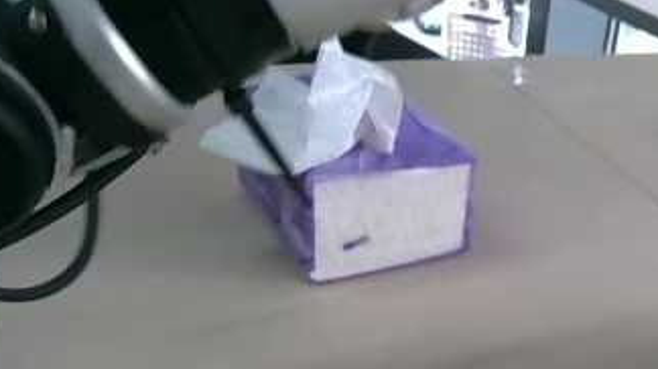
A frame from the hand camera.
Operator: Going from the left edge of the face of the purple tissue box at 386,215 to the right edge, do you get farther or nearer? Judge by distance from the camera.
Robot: Farther.
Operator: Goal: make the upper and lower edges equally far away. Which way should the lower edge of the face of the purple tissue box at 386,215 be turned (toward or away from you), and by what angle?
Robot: Turn it 21 deg toward me.
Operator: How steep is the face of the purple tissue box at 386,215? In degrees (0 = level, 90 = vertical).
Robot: 84 deg.
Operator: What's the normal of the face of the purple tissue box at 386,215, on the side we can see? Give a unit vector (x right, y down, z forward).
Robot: x=0.34, y=0.30, z=-0.89
